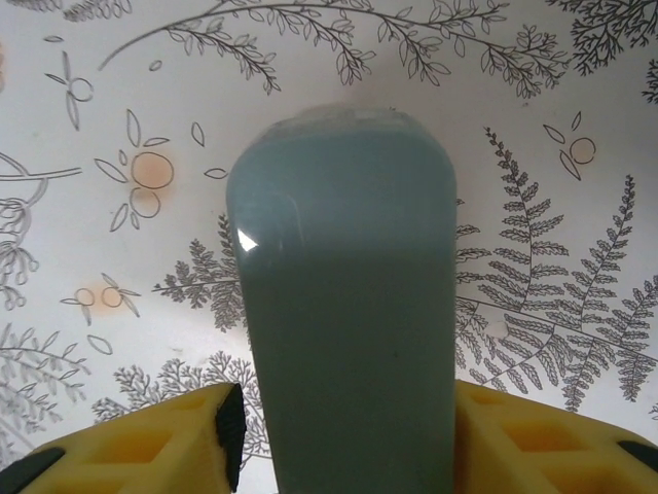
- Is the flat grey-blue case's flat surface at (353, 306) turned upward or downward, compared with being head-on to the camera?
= down
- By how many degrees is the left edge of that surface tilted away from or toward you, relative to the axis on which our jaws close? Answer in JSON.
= {"direction": "away", "degrees": 1}
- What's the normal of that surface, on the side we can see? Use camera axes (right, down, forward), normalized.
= x=-0.02, y=0.27, z=-0.96
